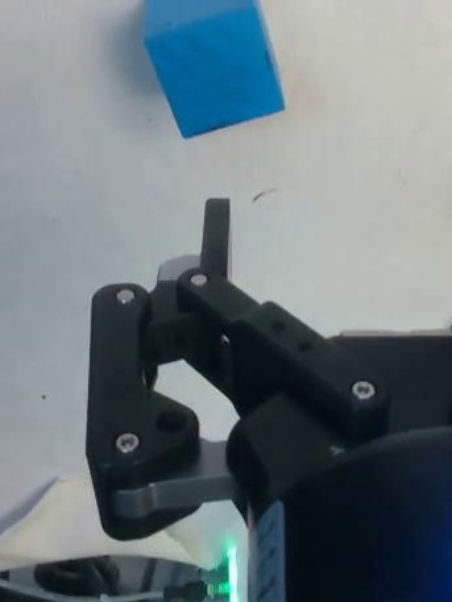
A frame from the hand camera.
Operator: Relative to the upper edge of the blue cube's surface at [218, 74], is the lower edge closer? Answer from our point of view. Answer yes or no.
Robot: No
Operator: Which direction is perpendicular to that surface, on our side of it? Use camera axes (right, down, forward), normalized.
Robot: [0.00, 0.64, -0.77]
